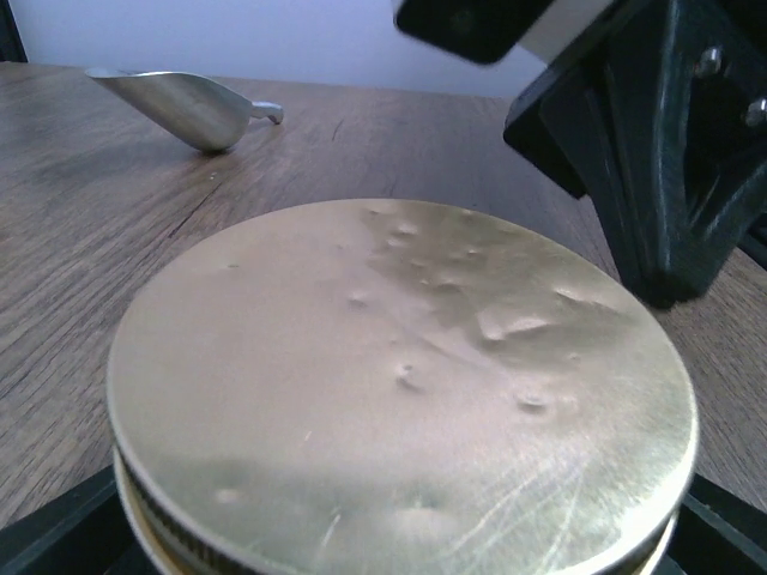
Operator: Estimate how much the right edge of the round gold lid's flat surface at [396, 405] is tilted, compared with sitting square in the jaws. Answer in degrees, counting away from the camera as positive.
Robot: 4
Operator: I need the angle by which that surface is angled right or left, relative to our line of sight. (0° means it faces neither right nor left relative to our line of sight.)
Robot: Right by 5 degrees.
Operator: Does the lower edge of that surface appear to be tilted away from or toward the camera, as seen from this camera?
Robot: Toward.
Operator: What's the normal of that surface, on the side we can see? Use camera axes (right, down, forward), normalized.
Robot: [0.05, -0.81, -0.58]
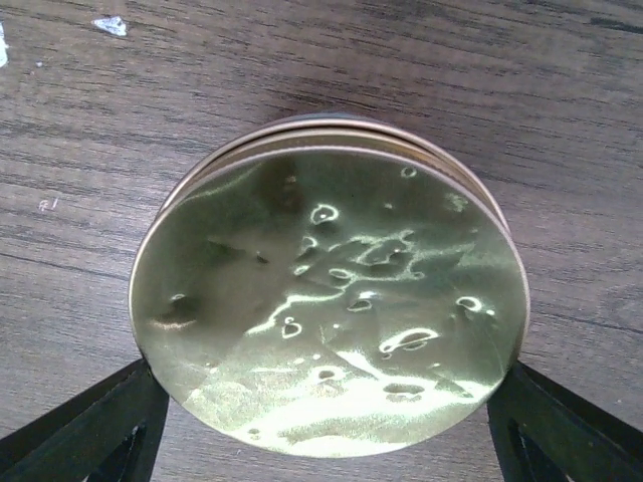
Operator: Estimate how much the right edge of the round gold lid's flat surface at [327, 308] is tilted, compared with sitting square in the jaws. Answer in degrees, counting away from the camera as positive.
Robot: 0
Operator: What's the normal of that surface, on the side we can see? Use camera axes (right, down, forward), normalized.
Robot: [-0.02, 0.38, -0.93]
